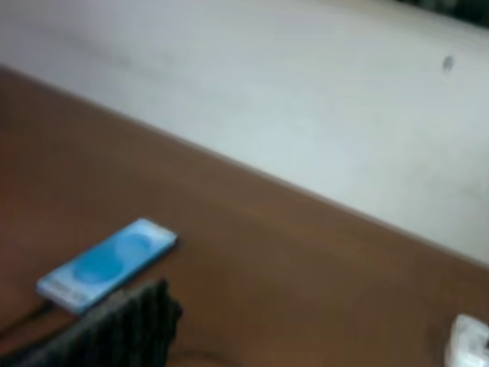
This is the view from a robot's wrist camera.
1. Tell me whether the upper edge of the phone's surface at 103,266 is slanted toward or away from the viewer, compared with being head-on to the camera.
Away from the viewer.
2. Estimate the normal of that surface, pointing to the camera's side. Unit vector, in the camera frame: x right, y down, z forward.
(0.11, -0.83, -0.54)
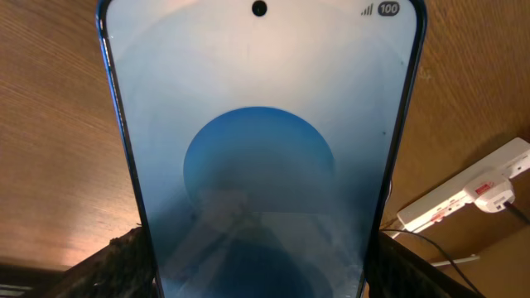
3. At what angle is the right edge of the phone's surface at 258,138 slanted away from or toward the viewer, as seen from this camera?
4° toward the viewer.
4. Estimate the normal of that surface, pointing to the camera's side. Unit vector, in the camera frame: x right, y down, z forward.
(-0.04, 0.38, -0.92)
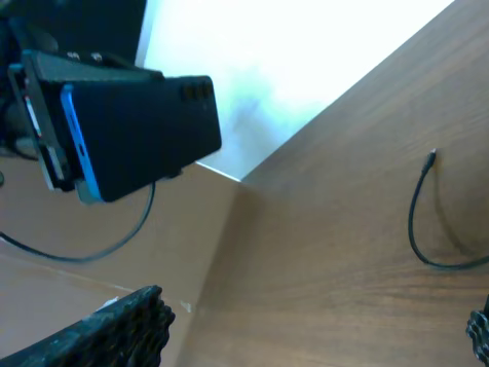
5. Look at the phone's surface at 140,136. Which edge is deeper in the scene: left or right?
The right edge.
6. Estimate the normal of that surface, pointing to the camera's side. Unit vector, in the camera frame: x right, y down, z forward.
(0.87, 0.01, -0.49)
